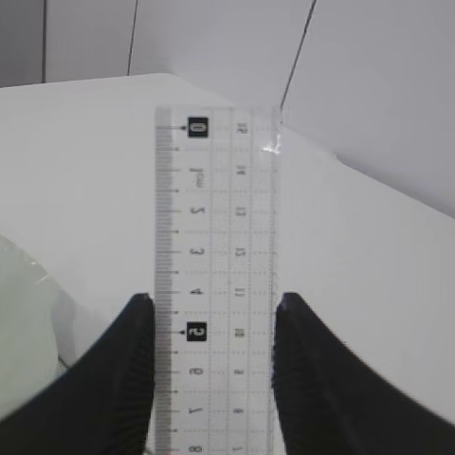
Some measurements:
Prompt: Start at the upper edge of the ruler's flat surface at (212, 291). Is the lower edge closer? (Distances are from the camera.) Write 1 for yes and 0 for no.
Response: 0

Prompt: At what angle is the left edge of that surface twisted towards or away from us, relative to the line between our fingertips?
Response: 4 degrees towards.

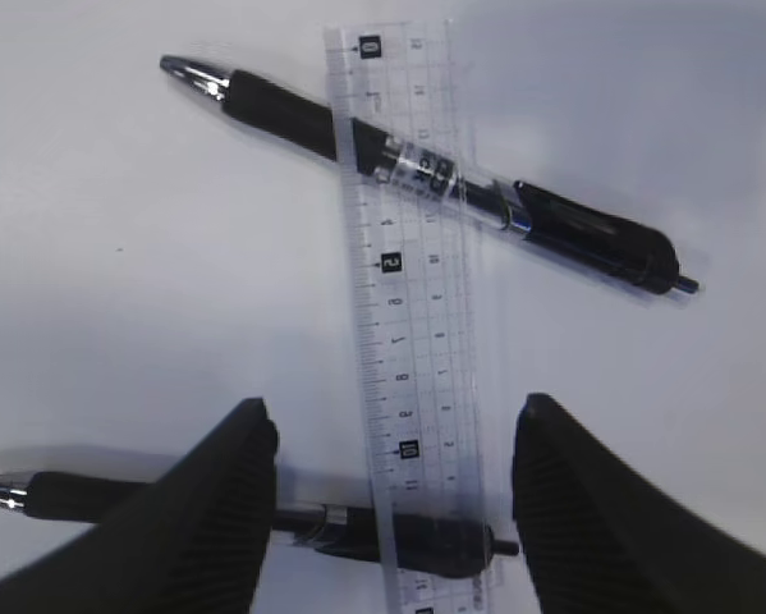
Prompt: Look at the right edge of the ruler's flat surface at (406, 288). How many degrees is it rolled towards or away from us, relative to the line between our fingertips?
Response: 5 degrees away.

